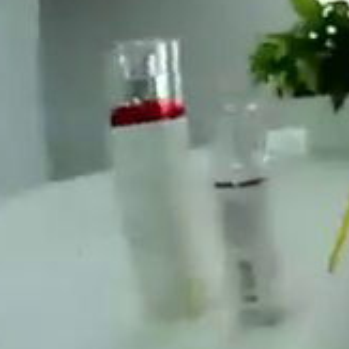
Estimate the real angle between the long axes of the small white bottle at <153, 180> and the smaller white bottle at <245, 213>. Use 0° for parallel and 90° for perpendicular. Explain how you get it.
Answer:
Ends: upper <144, 39>; lower <175, 320>
Axis, lower to upper (right, down, forward): (-0.11, -0.99, -0.07)
Other ends: upper <237, 101>; lower <256, 326>
Other axis, lower to upper: (-0.09, -0.99, -0.07)
Result: 1 degree
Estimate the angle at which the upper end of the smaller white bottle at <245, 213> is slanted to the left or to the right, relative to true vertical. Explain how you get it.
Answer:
Ends: upper <237, 101>; lower <256, 326>
Axis, lower to upper (right, down, forward): (-0.09, -0.99, -0.07)
Up: (-0.13, -0.98, -0.13)
Result: to the right by 2 degrees
